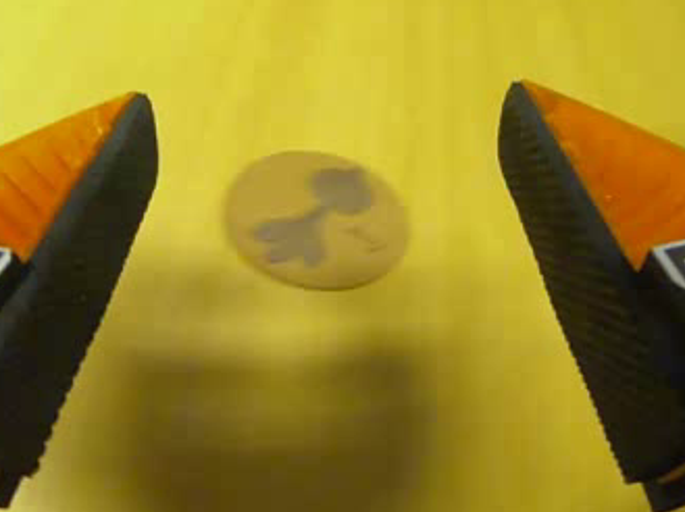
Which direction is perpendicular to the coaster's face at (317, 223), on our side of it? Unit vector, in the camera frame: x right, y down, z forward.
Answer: [0.34, -0.37, -0.86]
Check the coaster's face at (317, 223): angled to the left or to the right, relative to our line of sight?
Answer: To the right
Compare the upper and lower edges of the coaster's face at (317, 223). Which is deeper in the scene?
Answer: The upper edge
